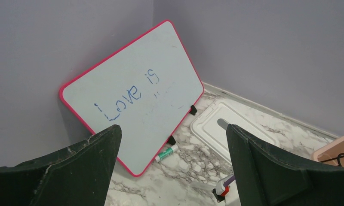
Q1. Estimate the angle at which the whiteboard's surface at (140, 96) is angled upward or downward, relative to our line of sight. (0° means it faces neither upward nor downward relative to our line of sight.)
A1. Up by 4°.

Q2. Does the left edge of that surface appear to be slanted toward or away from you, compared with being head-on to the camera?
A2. Toward.

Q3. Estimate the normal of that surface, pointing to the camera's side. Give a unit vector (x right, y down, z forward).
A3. (0.69, -0.03, -0.72)

